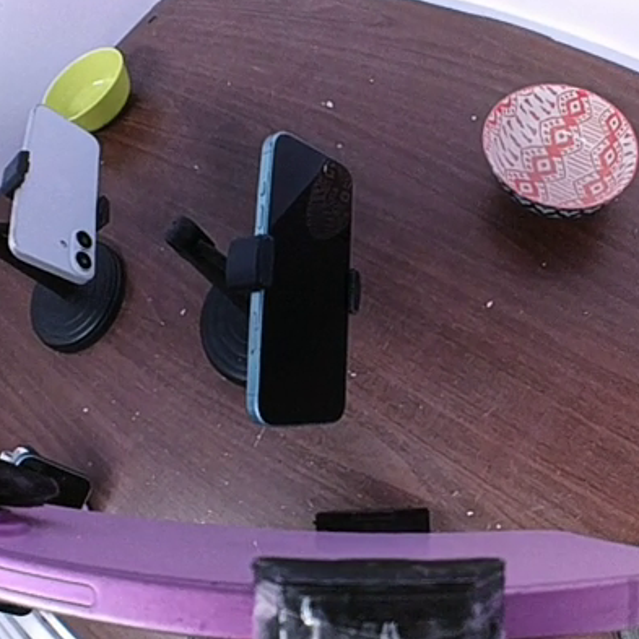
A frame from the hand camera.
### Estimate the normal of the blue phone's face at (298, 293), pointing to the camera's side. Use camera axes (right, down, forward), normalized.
[0.78, -0.04, -0.62]

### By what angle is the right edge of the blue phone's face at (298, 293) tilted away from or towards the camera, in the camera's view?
49° away from the camera

